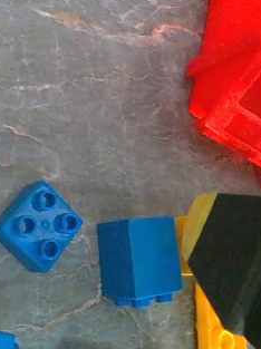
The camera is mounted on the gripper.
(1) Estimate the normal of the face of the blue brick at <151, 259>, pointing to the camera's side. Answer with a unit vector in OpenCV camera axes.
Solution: [0.57, -0.16, -0.81]
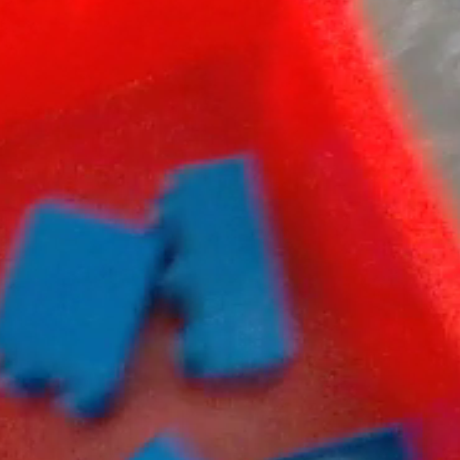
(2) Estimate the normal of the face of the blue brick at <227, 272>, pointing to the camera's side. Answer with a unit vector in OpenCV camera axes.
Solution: [-0.01, -0.30, -0.95]
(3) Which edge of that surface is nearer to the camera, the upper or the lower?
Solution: lower
